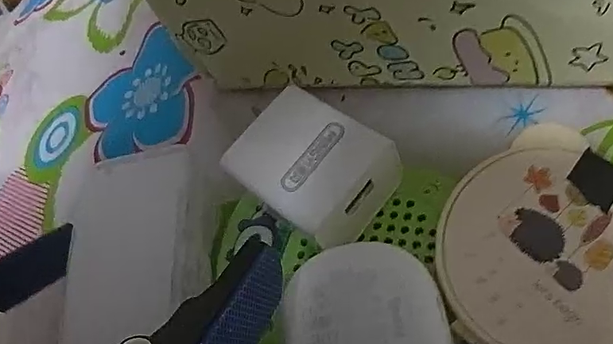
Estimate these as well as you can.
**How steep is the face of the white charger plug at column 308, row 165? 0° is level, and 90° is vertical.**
2°

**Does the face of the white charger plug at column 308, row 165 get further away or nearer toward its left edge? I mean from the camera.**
Further away

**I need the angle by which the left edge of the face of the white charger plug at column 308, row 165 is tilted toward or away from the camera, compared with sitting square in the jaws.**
3° away from the camera

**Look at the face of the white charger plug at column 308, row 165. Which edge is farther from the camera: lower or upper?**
The upper edge

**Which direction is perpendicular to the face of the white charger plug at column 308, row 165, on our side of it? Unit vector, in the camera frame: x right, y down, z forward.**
x=-0.29, y=-0.49, z=-0.82

